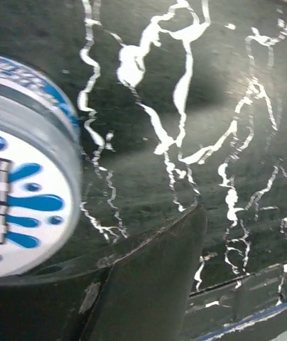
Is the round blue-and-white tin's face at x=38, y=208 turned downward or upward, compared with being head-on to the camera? Downward
